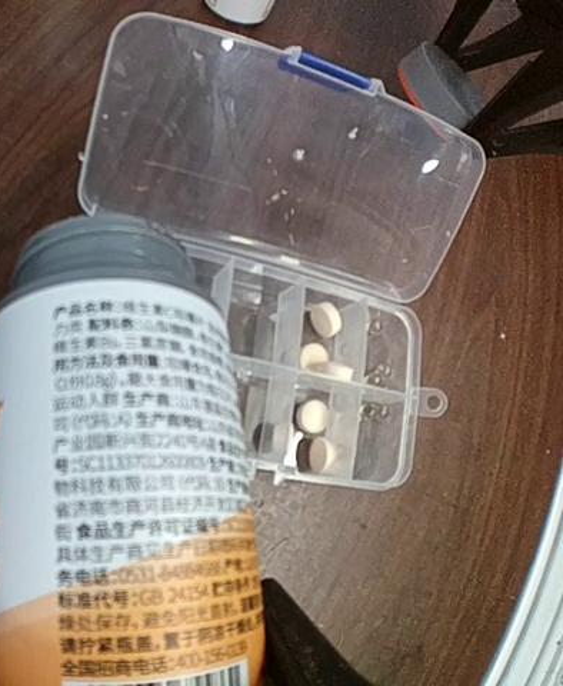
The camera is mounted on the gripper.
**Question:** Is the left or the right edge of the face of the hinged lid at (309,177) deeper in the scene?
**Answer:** right

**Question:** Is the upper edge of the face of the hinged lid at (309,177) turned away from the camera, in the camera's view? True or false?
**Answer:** false

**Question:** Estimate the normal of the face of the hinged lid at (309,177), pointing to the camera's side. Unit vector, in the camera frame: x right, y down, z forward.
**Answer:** (0.17, 0.65, -0.74)

